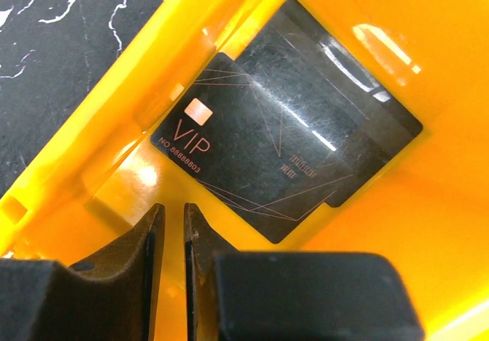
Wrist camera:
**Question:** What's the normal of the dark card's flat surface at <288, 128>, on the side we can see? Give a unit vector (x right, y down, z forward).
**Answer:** [0.10, 0.23, -0.97]

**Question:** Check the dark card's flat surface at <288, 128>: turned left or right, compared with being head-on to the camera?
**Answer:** Right.

